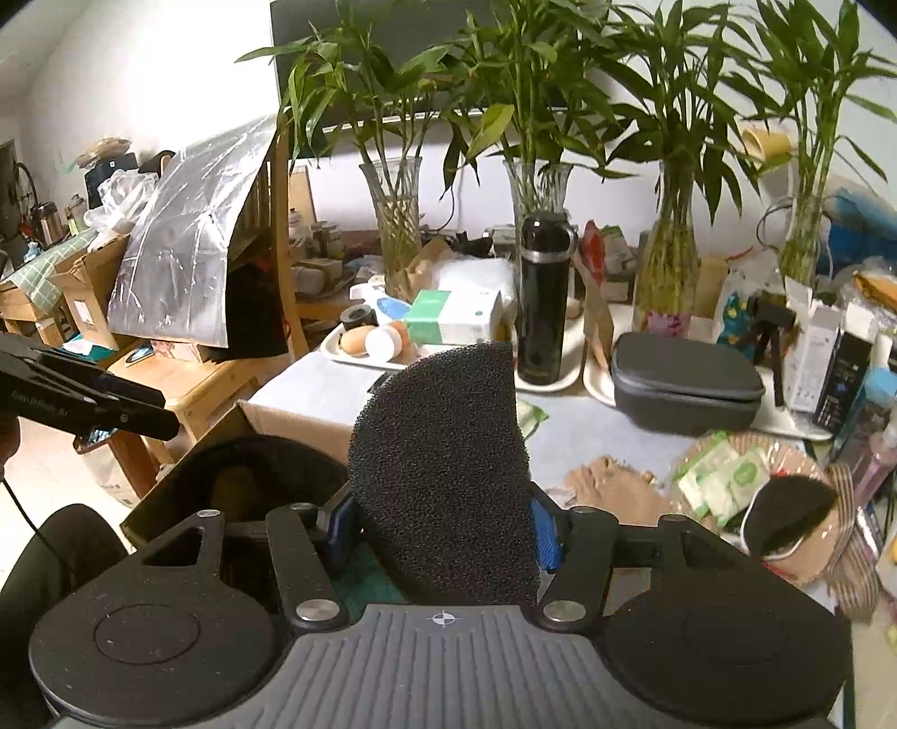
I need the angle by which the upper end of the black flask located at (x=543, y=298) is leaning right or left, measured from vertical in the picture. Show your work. Ends: upper (x=546, y=211); lower (x=537, y=385)
Result: 3° right
